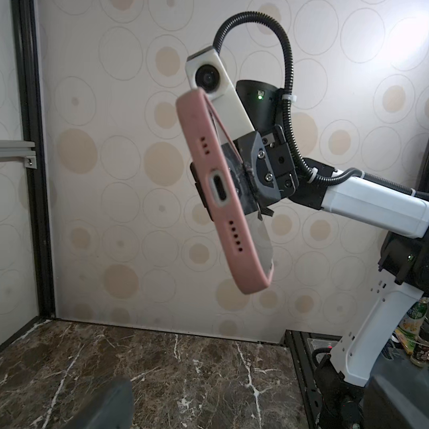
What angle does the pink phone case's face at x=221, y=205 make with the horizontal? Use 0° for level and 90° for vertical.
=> 77°
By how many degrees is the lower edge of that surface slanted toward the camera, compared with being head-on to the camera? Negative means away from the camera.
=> 3
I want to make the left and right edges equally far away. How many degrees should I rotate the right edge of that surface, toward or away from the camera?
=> turn it away from the camera by 15°
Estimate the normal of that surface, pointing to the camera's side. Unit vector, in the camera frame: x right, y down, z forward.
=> (-0.28, -0.03, -0.96)
